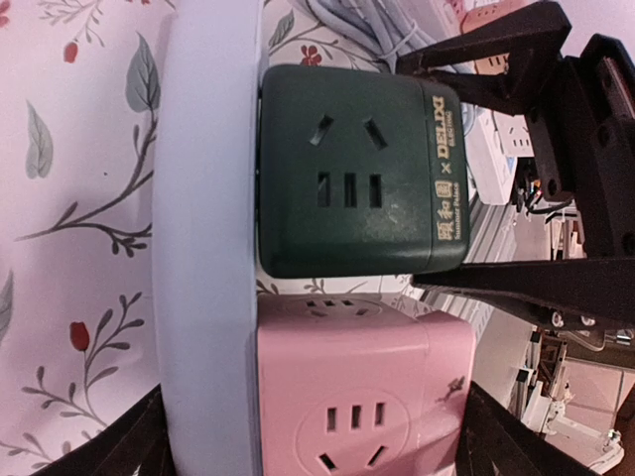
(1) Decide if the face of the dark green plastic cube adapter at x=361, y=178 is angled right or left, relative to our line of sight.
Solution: right
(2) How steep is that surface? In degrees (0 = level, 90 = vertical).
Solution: 33 degrees
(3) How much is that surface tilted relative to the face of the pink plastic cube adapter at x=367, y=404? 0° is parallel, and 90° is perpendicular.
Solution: 1 degree
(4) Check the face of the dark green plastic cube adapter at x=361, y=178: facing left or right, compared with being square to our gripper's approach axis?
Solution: right
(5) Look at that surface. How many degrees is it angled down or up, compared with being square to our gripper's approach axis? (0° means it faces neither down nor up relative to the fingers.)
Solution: 27 degrees up
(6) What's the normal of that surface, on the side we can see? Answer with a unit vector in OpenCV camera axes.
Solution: (0.18, -0.02, -0.98)
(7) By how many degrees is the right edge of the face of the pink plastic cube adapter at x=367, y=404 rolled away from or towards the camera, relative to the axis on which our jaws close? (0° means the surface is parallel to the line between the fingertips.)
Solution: 9 degrees away
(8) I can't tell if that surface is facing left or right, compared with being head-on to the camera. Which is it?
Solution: right
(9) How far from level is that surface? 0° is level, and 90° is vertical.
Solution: 34 degrees
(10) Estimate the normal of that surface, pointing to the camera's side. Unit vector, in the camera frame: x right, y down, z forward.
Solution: (0.17, -0.01, -0.99)
